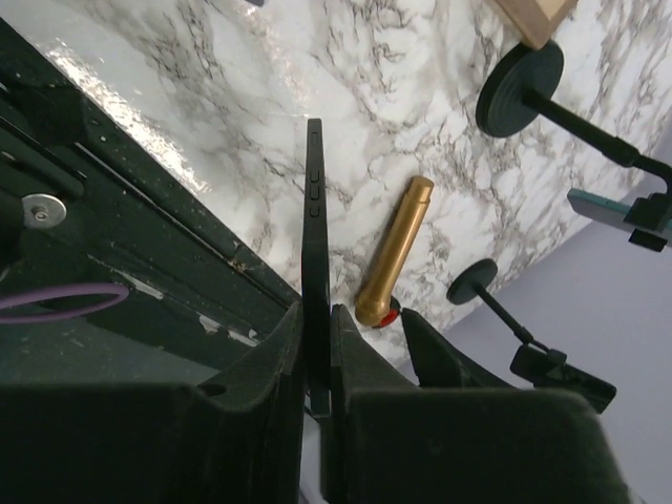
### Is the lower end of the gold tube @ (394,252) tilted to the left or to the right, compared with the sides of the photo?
Left

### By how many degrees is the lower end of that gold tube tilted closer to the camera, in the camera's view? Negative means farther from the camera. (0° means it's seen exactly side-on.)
-34

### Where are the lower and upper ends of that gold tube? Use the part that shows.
(364,325) and (424,177)

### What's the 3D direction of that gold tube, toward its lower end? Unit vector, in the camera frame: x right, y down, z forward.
[-0.23, 0.78, 0.58]

